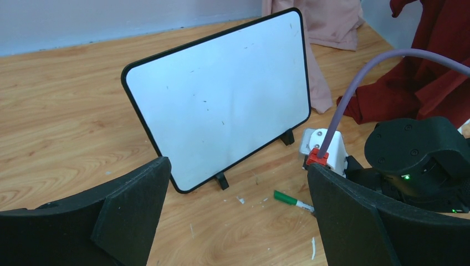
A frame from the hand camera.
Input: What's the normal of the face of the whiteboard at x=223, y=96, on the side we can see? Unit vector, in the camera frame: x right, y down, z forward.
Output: (0.52, 0.31, -0.79)
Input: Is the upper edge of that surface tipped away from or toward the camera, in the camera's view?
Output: toward
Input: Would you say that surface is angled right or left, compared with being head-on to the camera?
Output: right
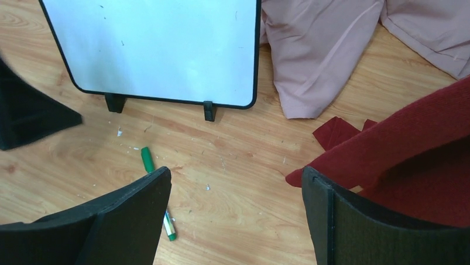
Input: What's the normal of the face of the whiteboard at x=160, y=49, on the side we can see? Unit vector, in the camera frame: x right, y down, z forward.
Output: (-0.21, 0.54, -0.81)
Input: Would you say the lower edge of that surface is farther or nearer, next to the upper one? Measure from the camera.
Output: farther
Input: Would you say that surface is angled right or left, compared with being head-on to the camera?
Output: left
